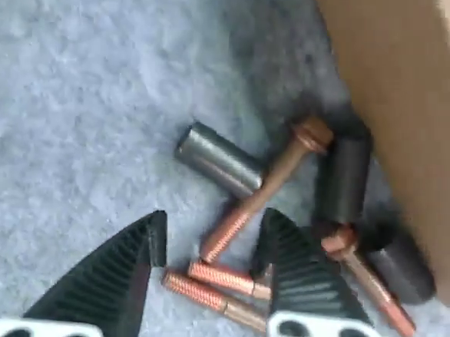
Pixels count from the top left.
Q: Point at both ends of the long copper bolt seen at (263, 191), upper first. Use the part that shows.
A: (324, 122) and (203, 260)
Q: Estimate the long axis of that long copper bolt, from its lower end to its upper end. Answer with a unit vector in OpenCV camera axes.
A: (0.64, -0.76, -0.13)
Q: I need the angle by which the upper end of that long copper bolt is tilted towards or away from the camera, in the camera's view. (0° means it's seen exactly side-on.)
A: 7 degrees towards
